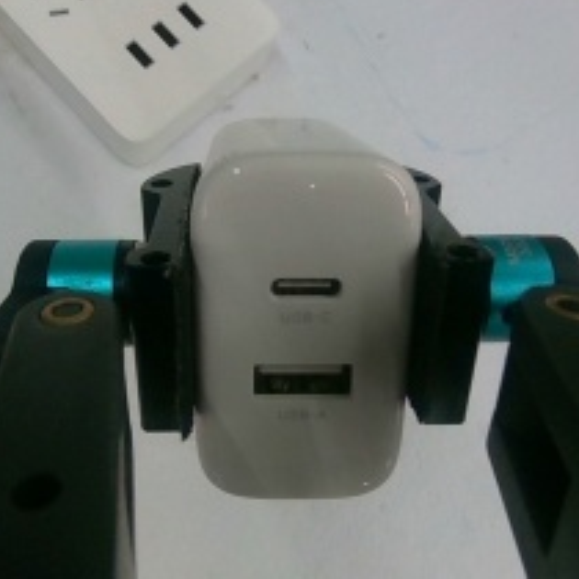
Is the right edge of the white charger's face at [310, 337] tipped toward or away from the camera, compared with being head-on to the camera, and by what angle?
6 deg away from the camera
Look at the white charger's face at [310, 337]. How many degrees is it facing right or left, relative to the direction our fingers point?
2 deg left
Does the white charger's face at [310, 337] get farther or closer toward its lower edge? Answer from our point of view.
Farther
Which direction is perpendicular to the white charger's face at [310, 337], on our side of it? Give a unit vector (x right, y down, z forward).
x=0.06, y=0.32, z=-0.95
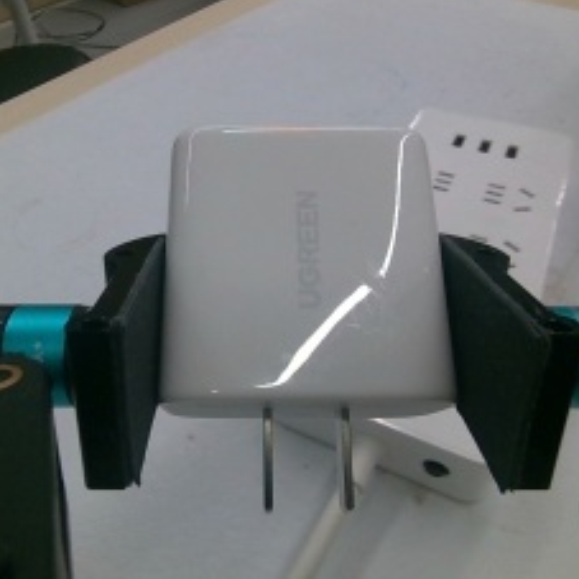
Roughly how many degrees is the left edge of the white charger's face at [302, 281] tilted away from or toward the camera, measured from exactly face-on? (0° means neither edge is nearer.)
5 deg toward the camera
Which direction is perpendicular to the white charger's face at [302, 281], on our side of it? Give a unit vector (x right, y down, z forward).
x=0.06, y=-0.31, z=-0.95
